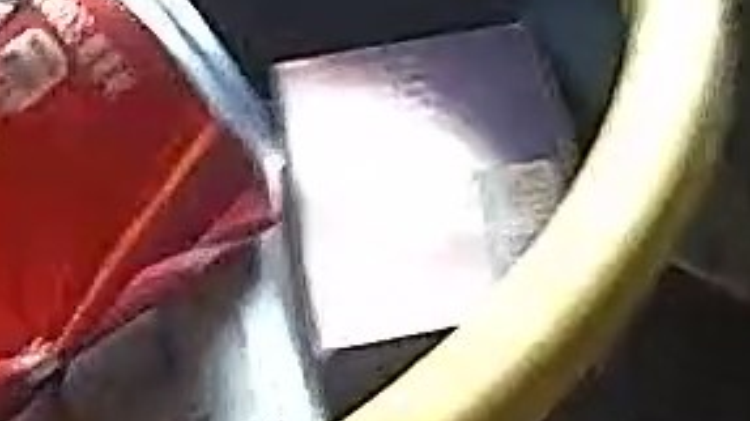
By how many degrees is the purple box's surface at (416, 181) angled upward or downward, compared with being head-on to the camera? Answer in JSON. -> {"direction": "up", "degrees": 41}
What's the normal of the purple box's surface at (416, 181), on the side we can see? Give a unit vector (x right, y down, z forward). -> (-0.11, -0.64, -0.76)
